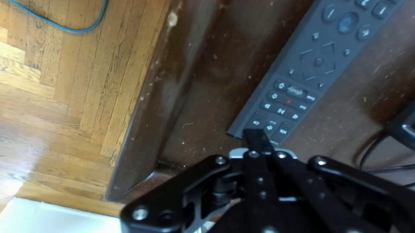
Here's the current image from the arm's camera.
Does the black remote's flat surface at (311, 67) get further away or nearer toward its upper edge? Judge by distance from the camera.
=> Nearer
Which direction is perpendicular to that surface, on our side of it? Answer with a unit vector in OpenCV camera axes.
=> (0.02, 0.57, -0.82)
